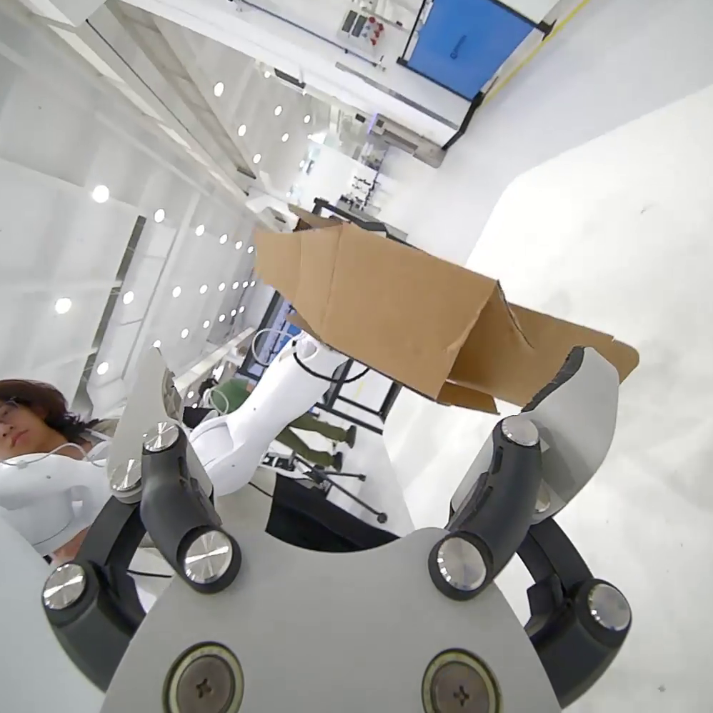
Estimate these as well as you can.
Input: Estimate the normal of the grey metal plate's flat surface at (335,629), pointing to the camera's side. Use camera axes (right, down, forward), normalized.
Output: x=0.04, y=-0.81, z=-0.58
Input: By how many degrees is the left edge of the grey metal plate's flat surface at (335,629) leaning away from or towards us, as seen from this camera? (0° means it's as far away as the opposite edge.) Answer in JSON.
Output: {"direction": "none", "degrees": 0}
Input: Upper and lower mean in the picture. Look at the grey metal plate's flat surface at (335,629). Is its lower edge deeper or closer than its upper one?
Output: closer
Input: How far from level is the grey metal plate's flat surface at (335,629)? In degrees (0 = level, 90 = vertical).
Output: 68°
